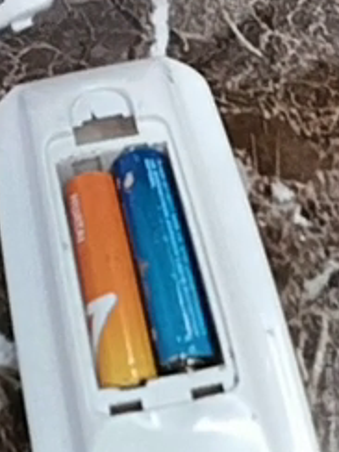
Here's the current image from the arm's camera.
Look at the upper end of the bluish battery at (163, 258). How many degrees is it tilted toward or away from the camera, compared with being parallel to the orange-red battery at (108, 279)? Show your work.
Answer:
Ends: upper (134, 148); lower (190, 368)
Axis, lower to upper (right, down, forward): (-0.23, -0.87, 0.43)
Other ends: upper (88, 172); lower (128, 386)
Other axis, lower to upper: (-0.20, -0.86, 0.46)
Result: Toward by 2 deg.
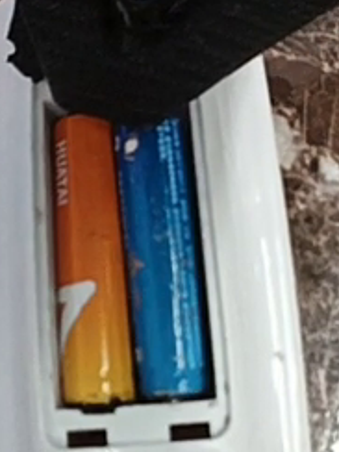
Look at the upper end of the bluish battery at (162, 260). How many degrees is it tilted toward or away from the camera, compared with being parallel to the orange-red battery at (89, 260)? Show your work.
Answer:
Ends: upper (147, 121); lower (177, 399)
Axis, lower to upper (right, down, forward): (-0.11, -0.96, 0.27)
Other ends: upper (78, 115); lower (102, 405)
Other axis, lower to upper: (-0.11, -0.95, 0.28)
Result: Toward by 1 deg.
